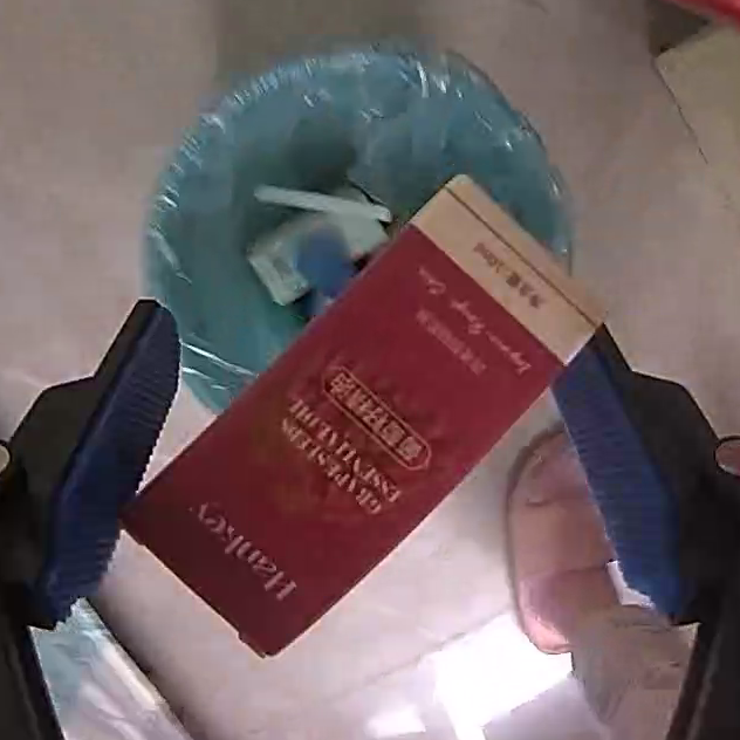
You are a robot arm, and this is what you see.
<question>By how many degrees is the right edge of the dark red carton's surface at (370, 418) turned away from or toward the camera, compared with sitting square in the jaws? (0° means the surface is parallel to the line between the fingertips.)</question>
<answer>2 degrees away</answer>
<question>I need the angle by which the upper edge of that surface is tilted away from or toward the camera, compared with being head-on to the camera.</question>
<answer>5 degrees toward</answer>
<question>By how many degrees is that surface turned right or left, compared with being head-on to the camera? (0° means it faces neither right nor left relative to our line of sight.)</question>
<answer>3 degrees right</answer>
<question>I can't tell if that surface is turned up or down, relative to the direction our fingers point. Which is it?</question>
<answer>up</answer>
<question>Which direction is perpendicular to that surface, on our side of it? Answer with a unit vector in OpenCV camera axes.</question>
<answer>(0.06, 0.01, -1.00)</answer>
